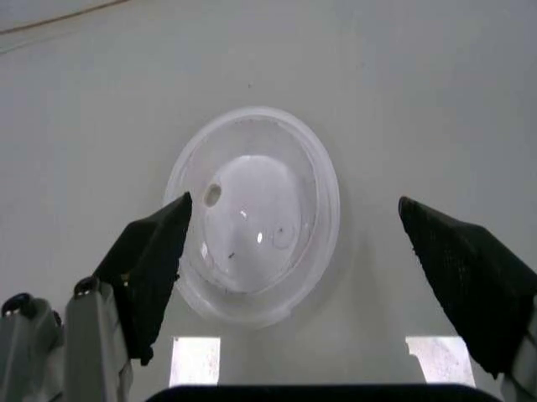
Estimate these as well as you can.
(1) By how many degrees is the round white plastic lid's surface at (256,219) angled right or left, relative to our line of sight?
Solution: 10 degrees left
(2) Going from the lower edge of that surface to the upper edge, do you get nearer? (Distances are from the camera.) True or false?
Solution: false
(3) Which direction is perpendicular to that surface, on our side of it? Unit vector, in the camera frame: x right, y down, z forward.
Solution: [-0.13, -0.46, -0.88]
